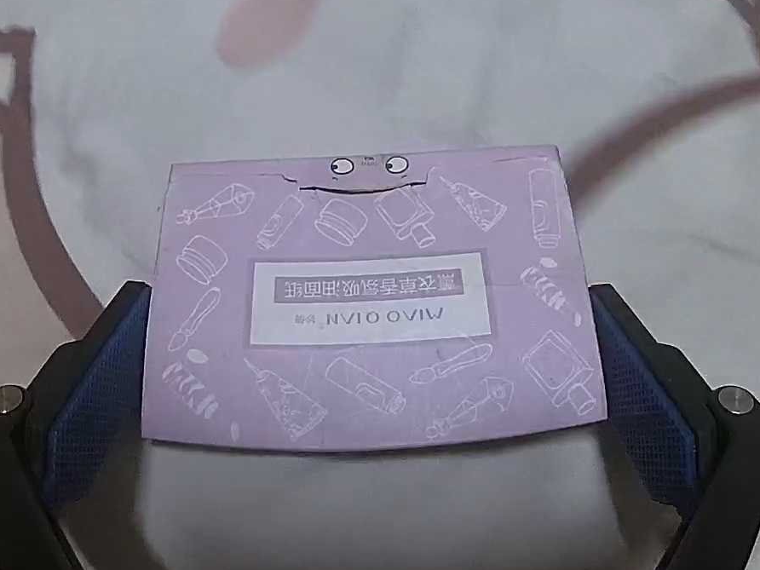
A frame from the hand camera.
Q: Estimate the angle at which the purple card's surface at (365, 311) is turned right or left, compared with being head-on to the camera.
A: Left by 3 deg.
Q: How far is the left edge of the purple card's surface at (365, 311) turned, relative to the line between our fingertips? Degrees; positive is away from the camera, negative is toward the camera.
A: 2
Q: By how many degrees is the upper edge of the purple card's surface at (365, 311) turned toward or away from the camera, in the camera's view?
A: Away from the camera by 16 deg.
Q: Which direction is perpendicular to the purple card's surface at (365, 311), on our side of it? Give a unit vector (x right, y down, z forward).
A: x=-0.02, y=-0.32, z=-0.95
